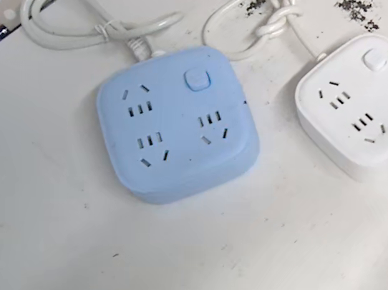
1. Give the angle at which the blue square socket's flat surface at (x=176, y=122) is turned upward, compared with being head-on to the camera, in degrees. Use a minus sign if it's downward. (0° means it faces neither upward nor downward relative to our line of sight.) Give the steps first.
Normal (right, down, forward): [-0.27, -0.39, -0.88]
Result: 27
